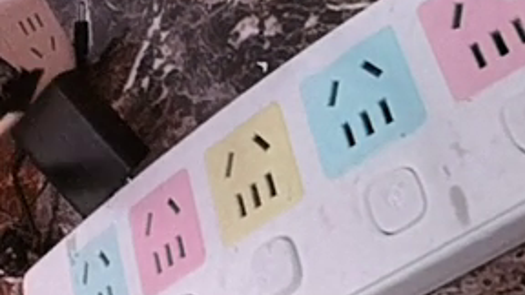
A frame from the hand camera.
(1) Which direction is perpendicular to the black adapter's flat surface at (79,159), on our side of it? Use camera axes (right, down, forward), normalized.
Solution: x=-0.33, y=0.17, z=-0.93
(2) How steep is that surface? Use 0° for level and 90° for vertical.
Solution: 34°
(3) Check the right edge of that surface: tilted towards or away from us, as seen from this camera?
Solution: towards
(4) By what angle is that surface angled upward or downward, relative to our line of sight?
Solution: down by 13°
